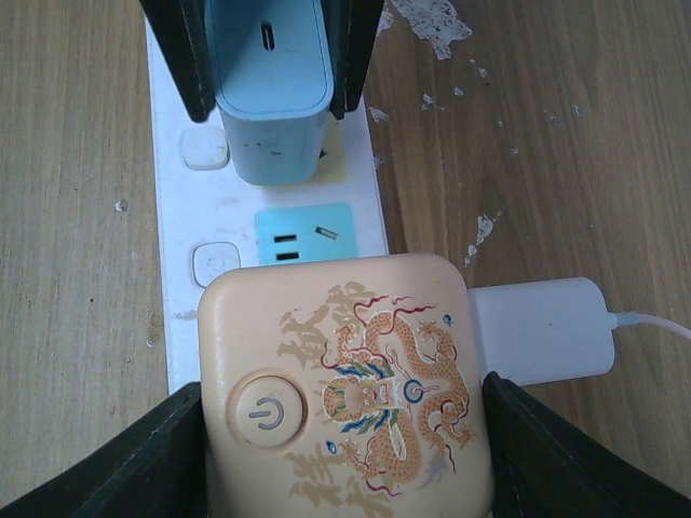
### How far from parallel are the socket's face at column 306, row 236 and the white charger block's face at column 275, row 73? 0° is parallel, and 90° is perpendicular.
1 degree

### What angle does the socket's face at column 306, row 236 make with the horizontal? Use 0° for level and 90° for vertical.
1 degree

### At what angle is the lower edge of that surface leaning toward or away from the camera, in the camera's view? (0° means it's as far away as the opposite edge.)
toward the camera by 15 degrees

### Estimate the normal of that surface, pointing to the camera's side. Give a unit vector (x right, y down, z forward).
x=0.11, y=-0.21, z=-0.97

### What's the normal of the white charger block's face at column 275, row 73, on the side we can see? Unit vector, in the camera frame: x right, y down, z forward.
x=0.10, y=-0.19, z=-0.98

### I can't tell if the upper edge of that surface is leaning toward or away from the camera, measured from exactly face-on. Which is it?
away from the camera

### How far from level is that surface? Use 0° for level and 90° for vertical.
2 degrees

